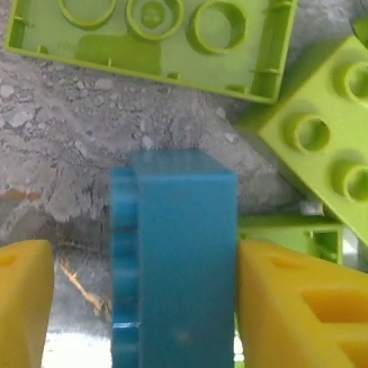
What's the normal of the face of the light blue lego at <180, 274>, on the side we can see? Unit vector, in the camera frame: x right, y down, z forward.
(0.14, 0.21, -0.97)
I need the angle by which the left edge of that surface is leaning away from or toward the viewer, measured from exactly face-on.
8° toward the viewer
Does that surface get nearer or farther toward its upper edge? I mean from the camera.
nearer
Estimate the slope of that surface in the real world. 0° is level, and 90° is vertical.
3°
